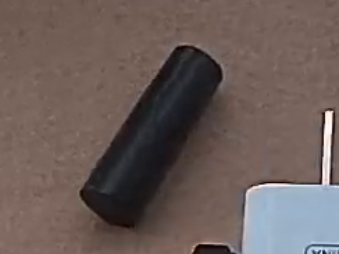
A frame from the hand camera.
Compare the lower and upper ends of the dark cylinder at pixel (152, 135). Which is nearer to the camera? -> Lower.
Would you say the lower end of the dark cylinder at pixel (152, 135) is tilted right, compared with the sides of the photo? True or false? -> False.
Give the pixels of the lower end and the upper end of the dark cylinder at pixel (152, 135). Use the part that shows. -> (102, 219) and (203, 51)
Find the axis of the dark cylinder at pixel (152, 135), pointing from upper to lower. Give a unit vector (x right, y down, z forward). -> x=-0.47, y=0.78, z=-0.41
